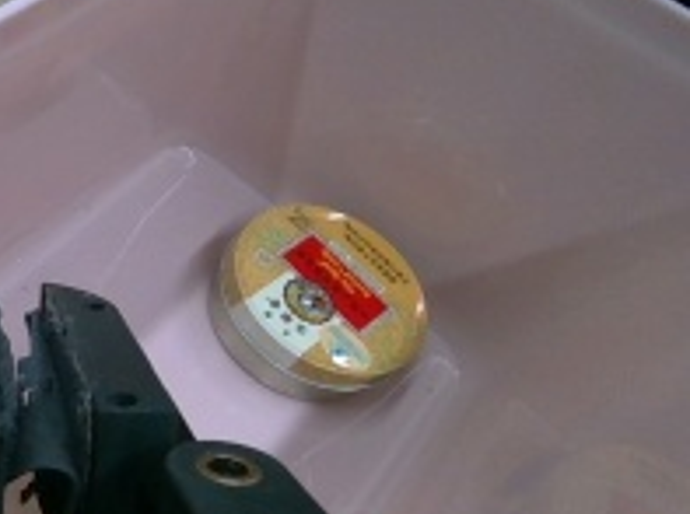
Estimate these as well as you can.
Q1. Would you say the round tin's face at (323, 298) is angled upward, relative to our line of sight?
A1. Yes.

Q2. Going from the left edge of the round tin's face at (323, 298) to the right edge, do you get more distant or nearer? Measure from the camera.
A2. More distant.

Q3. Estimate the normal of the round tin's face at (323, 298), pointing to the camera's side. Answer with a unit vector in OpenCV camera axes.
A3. [0.49, -0.53, -0.70]

